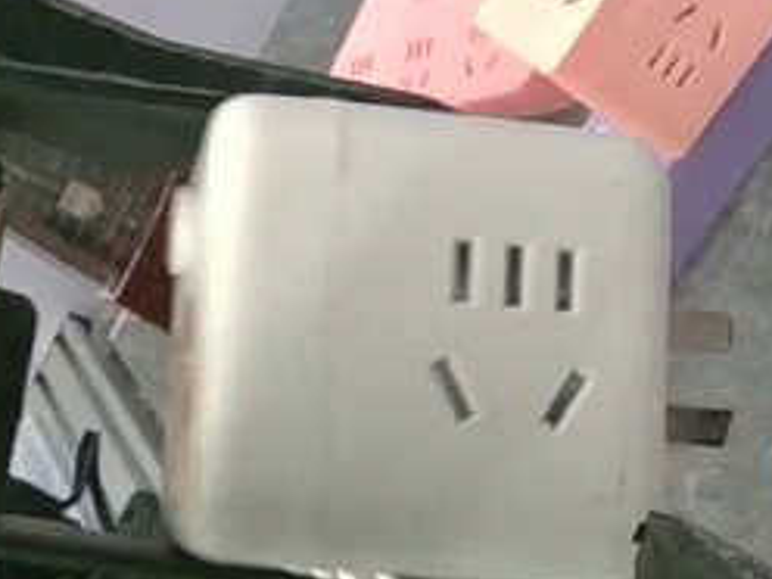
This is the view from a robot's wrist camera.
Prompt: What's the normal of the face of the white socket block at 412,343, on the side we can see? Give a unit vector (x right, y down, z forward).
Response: [0.23, -0.18, -0.96]

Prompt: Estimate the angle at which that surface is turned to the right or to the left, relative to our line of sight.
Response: to the right by 14°

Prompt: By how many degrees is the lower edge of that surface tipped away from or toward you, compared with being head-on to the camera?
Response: toward me by 9°

